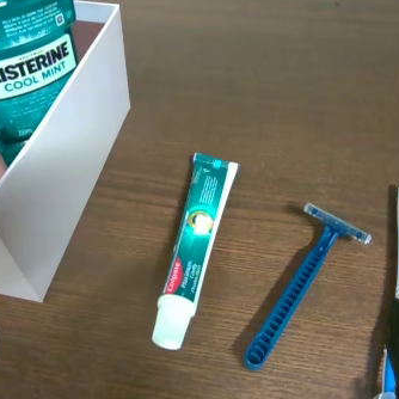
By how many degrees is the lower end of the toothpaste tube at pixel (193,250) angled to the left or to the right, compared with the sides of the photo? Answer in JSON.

{"direction": "left", "degrees": 15}

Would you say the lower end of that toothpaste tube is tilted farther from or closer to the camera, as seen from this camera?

Closer.

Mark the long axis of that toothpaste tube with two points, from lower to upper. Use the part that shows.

(165,348) and (218,158)

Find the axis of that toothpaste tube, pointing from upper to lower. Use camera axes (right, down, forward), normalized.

[-0.21, 0.72, -0.66]

